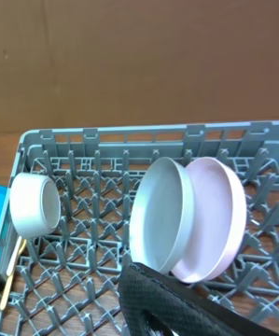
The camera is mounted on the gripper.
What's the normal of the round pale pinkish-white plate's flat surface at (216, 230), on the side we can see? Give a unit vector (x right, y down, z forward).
x=-0.94, y=-0.24, z=-0.22

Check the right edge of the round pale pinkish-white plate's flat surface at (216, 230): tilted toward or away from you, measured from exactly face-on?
toward me

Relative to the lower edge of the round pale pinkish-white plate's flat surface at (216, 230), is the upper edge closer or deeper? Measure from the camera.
deeper

